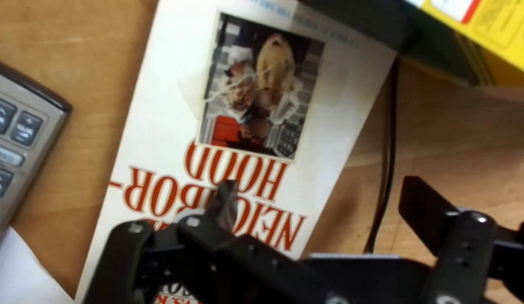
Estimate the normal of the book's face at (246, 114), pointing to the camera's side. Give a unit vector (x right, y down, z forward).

x=0.17, y=0.29, z=-0.94

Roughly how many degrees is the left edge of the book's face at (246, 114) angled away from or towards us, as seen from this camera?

Towards by 7 degrees.

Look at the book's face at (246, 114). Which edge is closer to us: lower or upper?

Upper.

